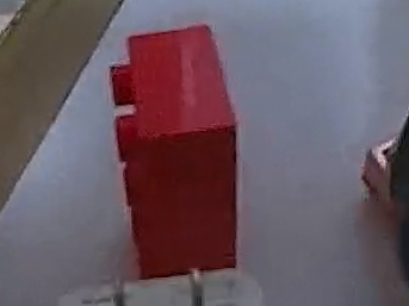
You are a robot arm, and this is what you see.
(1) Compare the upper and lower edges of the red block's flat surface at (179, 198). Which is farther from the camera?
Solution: lower
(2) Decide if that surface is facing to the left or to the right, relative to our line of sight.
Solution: right
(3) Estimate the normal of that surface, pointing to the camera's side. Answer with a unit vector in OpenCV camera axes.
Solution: (0.17, 0.75, -0.64)
